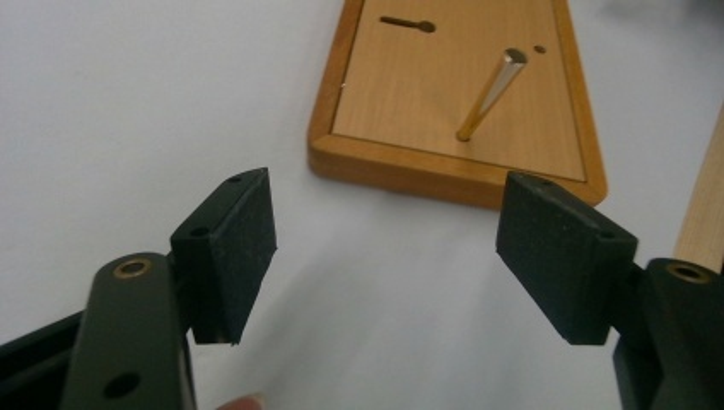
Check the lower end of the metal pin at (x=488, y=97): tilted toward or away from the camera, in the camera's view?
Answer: Away from the camera
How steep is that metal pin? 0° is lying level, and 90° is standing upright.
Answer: 85°
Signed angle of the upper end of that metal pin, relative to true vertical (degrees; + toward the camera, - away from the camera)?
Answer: 2
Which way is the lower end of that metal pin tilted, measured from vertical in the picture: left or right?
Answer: Left
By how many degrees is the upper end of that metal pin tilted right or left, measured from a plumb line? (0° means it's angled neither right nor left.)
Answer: 5° right
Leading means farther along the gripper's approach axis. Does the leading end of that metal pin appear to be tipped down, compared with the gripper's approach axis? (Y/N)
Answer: Y
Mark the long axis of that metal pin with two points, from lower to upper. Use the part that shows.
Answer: (x=459, y=140) and (x=519, y=50)
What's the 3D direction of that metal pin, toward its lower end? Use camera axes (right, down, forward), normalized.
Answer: x=-0.16, y=0.43, z=0.89
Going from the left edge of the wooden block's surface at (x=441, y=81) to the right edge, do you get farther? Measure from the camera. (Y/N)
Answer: Y
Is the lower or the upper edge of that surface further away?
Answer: The upper edge
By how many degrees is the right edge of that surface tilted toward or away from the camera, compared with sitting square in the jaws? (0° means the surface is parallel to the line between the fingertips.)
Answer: 6° away from the camera
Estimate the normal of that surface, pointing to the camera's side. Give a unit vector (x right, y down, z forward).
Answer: x=0.10, y=-0.47, z=-0.88
